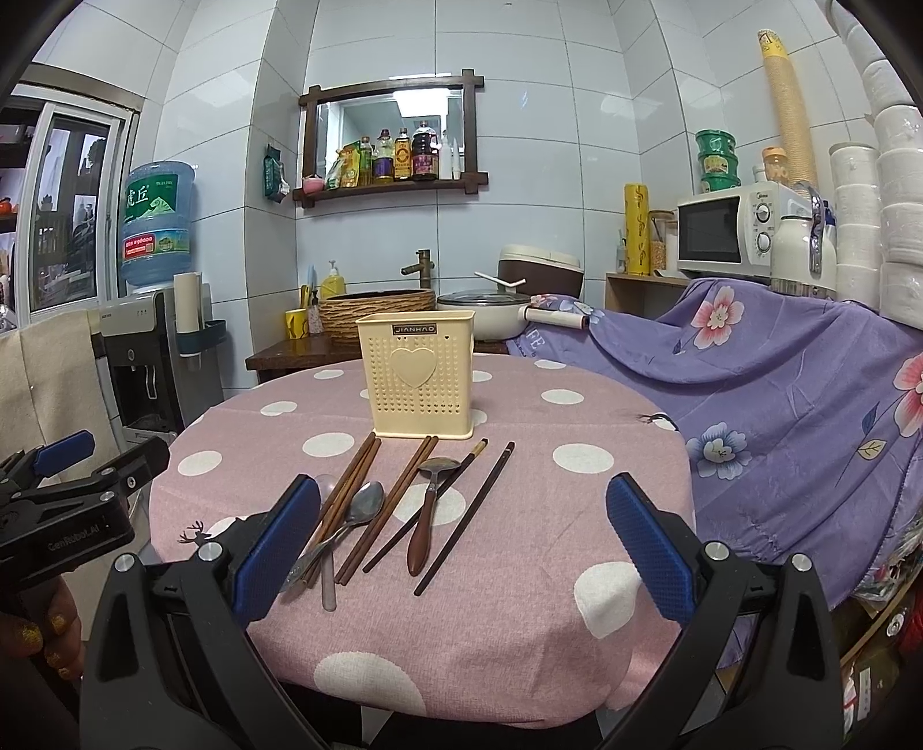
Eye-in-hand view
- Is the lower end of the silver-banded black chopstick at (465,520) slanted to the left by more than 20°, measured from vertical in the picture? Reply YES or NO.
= YES
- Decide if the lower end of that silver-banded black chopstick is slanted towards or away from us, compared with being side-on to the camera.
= towards
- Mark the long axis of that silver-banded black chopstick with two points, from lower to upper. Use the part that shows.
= (415,595) and (513,442)
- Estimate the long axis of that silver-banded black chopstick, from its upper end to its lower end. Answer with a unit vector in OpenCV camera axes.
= (-0.39, 0.28, -0.88)
